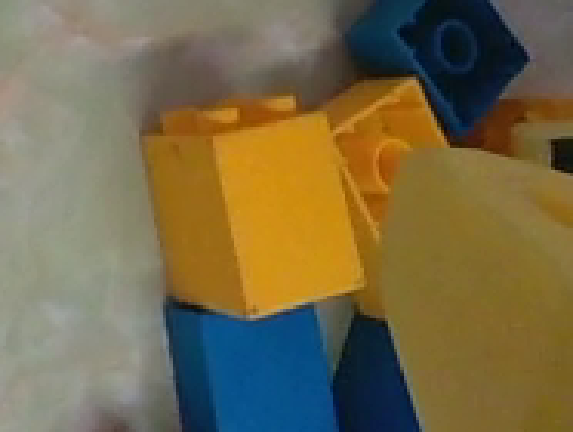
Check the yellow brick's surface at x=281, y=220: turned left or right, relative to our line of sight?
Right.
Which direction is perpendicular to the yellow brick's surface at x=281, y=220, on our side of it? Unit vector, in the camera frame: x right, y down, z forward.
(0.57, 0.05, -0.82)
